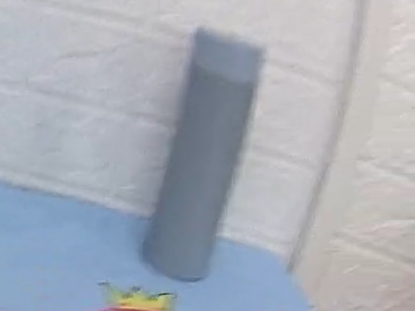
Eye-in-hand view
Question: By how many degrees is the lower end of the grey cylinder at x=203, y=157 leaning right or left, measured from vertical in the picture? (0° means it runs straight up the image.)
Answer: 13° left.

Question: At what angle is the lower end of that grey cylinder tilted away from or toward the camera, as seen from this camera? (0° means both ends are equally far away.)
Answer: 14° away.

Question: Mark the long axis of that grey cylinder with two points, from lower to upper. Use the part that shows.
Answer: x=171, y=276 and x=226, y=36

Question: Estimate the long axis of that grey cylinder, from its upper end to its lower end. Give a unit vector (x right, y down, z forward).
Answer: (-0.26, 0.94, 0.23)

